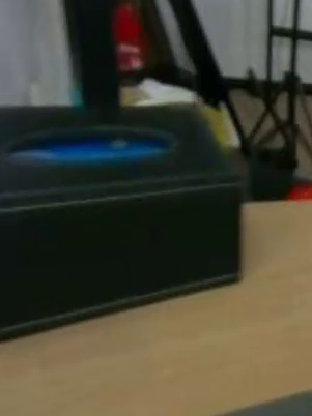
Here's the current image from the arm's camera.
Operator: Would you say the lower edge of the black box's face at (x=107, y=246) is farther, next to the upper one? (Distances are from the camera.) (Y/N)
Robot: Y
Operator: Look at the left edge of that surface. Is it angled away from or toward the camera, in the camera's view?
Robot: Toward.
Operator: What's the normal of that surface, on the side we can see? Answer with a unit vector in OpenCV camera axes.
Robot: [0.25, 0.49, -0.83]
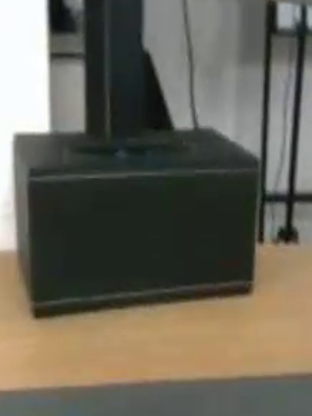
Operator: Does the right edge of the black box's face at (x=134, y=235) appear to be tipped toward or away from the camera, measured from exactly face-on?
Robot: Away.
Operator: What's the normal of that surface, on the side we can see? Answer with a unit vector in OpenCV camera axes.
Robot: [0.26, 0.28, -0.93]
